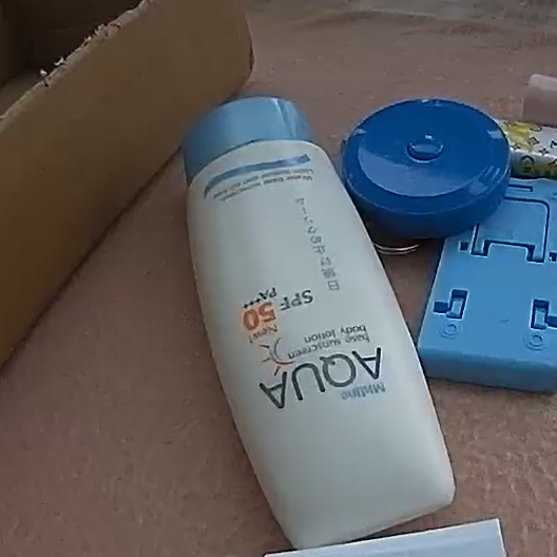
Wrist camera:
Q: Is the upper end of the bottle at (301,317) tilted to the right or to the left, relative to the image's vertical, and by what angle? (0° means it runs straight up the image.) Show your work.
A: Ends: upper (231,101); lower (380,531)
Result: left by 19°
